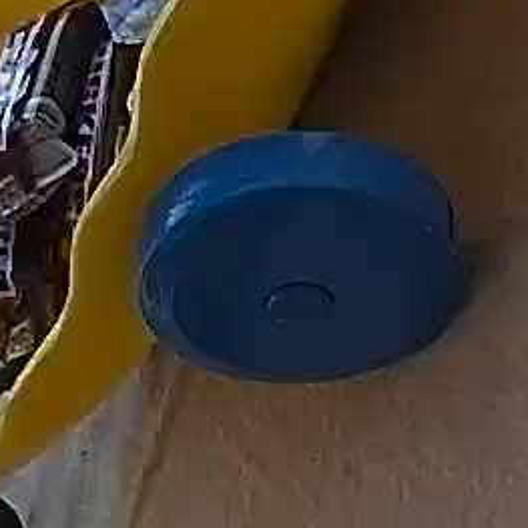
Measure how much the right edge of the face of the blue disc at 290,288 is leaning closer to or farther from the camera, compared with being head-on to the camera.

2 degrees farther

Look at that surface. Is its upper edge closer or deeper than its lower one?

closer

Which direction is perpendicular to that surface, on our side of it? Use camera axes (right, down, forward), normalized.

[0.00, 0.74, -0.67]

